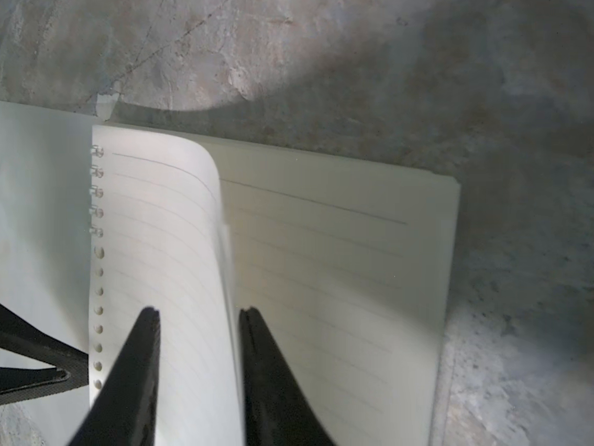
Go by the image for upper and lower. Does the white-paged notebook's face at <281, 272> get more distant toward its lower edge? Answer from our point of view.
yes

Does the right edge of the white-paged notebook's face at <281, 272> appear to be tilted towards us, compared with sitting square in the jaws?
yes

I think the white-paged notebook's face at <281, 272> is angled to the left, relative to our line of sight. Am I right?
yes

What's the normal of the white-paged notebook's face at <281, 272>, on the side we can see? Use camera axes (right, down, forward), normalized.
(-0.31, 0.27, -0.91)

